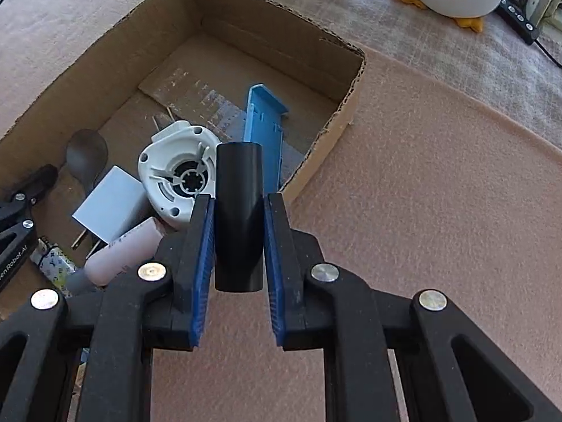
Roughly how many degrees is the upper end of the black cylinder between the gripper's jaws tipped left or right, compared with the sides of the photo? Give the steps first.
Ends: upper [240, 142]; lower [238, 292]
Result: 1 degree right

